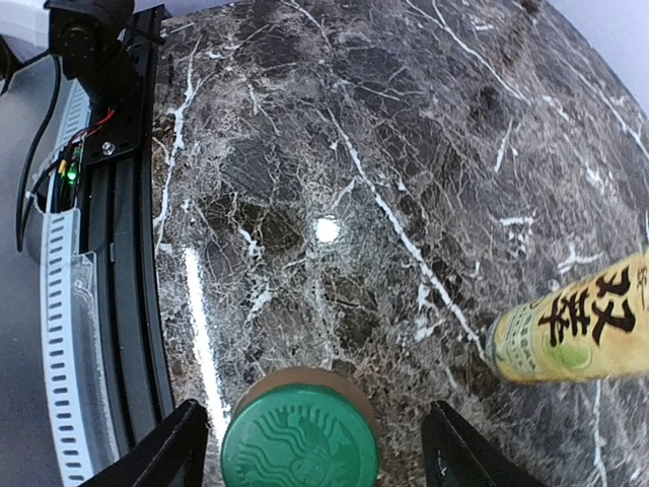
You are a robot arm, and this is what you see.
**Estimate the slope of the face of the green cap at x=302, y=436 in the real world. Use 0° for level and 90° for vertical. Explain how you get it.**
Normal (right, down, forward): (0.02, -0.24, -0.97)
Up: (0.02, -0.37, -0.93)
Result: 8 degrees

